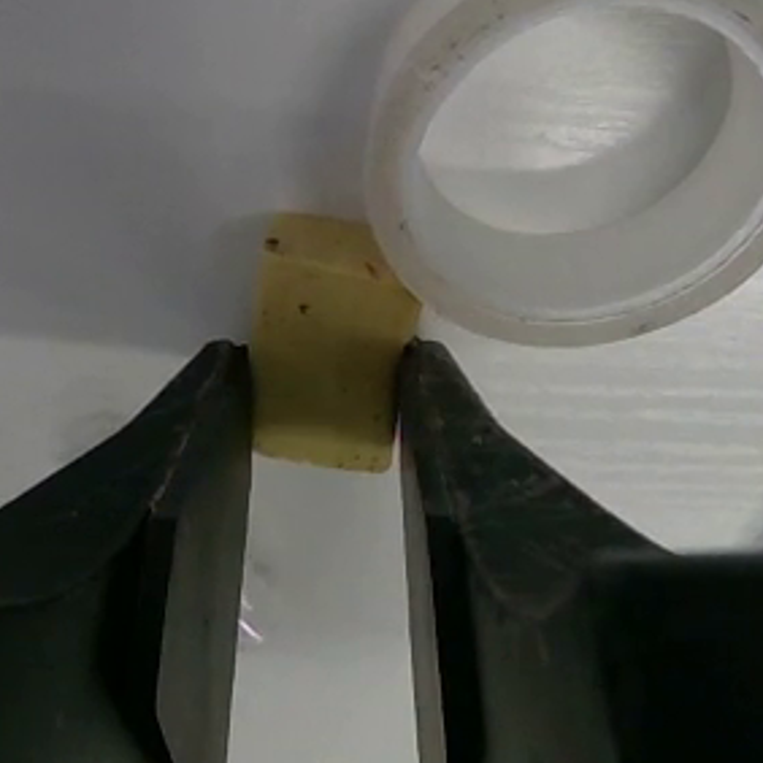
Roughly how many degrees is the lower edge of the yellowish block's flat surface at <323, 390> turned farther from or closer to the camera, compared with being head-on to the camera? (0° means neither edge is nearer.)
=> 32° farther
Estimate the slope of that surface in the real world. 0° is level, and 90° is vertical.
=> 6°
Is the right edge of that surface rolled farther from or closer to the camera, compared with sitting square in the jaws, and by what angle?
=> 7° closer
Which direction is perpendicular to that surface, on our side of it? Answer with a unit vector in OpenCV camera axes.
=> (-0.11, 0.52, -0.85)
